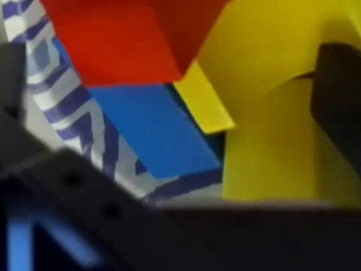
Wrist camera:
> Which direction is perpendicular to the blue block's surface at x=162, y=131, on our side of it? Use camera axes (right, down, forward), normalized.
x=-0.28, y=0.68, z=-0.68
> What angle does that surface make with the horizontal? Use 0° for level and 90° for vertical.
7°
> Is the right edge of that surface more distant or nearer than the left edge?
Nearer
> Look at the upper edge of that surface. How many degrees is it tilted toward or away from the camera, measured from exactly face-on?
Toward by 45°
